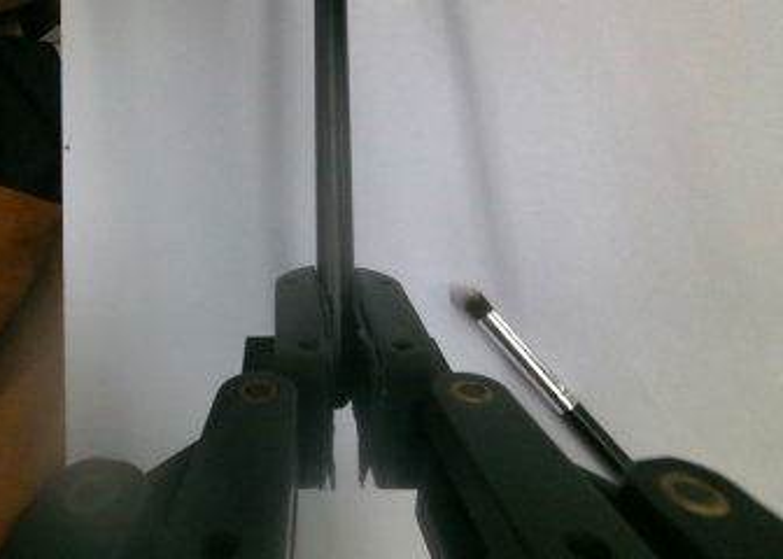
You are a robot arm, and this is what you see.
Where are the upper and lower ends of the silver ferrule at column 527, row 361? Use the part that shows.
column 486, row 316 and column 571, row 410

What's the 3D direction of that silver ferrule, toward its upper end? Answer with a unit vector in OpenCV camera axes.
(-0.65, -0.76, 0.03)

